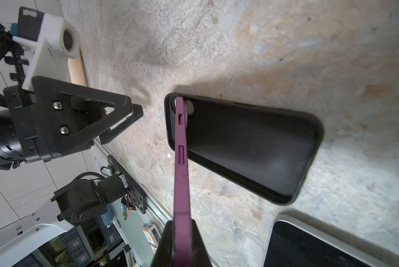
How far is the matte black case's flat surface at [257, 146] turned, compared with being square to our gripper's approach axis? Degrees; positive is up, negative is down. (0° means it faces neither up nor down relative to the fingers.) -1
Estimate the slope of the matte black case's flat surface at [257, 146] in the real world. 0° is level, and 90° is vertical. 2°
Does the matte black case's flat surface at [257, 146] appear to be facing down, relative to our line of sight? yep
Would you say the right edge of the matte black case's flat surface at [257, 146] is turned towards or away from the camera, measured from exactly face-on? towards
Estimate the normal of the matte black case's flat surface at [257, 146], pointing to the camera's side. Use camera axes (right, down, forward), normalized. [-0.59, 0.29, -0.75]
